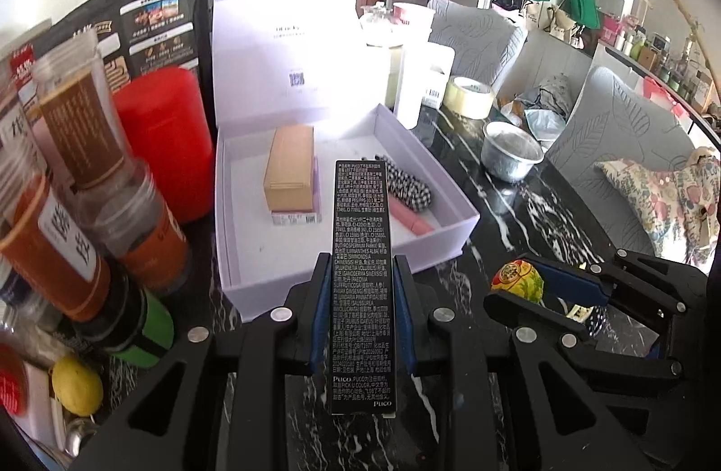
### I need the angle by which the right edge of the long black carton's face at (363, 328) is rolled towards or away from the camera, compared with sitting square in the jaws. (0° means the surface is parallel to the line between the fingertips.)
1 deg away.

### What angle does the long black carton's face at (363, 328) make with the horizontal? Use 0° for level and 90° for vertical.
15 deg.

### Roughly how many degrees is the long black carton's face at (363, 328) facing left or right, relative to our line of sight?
3 deg right.

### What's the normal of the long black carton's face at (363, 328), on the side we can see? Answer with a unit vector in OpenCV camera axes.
[0.04, -0.36, -0.93]

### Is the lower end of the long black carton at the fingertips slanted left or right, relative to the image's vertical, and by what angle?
0 deg.

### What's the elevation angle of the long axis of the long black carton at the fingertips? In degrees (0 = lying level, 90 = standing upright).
14 deg.

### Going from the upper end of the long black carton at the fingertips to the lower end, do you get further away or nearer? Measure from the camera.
Nearer.

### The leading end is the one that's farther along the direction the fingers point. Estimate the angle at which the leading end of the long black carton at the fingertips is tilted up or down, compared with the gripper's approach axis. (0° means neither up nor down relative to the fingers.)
43 deg up.

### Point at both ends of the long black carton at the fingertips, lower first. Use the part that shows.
(362, 414) and (361, 160)

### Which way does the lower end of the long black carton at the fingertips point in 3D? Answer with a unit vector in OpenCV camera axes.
[0.00, 0.93, -0.38]

